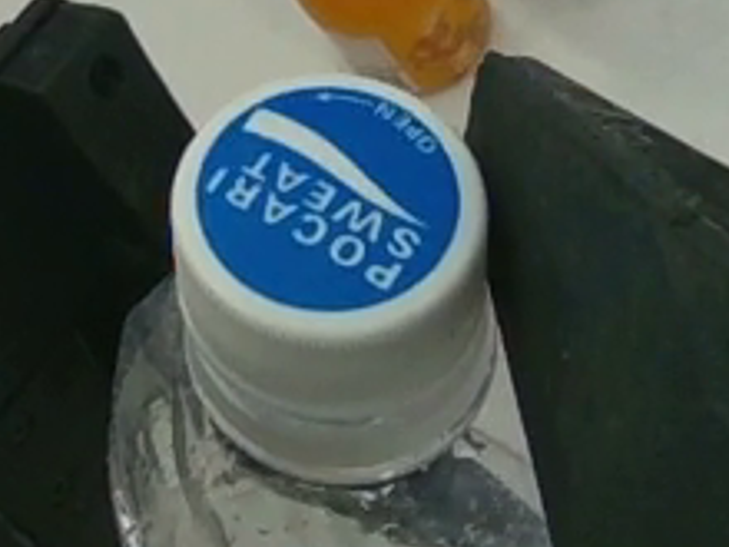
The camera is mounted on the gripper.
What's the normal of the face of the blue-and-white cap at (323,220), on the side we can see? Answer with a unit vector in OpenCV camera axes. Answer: [0.00, -0.40, -0.92]
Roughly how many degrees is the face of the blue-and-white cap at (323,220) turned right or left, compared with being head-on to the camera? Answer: 1° left
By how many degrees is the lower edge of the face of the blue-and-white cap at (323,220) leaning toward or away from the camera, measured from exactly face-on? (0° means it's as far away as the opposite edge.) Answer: 26° toward the camera
